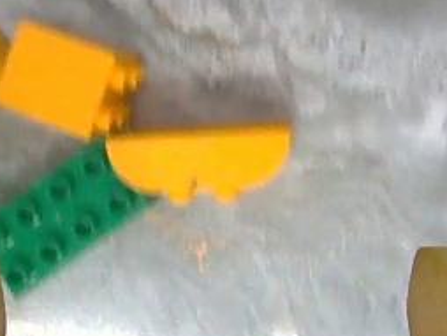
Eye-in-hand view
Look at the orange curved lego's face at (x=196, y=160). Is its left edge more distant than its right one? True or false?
true
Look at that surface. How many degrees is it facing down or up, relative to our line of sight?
12° down
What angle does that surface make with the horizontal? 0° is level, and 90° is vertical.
3°
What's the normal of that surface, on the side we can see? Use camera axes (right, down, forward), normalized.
x=-0.15, y=0.22, z=-0.96
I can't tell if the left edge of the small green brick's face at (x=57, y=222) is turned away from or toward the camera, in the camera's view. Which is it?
away
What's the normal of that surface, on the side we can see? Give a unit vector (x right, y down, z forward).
x=-0.18, y=0.13, z=-0.98
